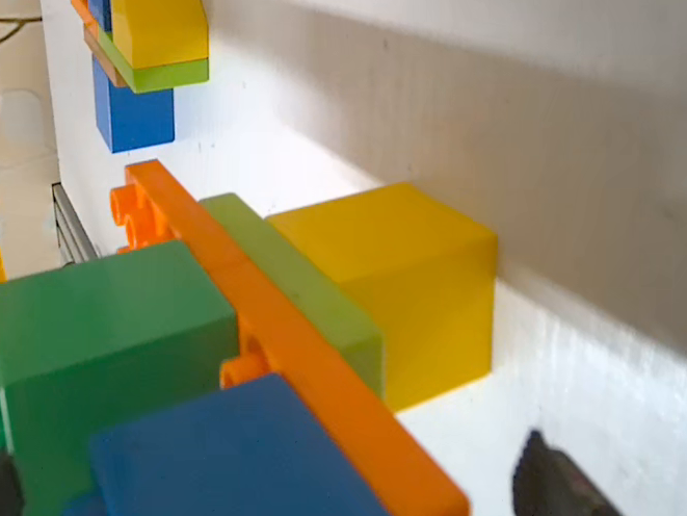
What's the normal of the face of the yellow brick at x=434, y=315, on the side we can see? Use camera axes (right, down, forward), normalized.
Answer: [0.40, 0.43, -0.81]
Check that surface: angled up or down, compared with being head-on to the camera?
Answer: Down
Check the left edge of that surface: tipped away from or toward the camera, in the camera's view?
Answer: Toward the camera
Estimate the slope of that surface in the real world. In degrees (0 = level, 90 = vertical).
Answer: 80°
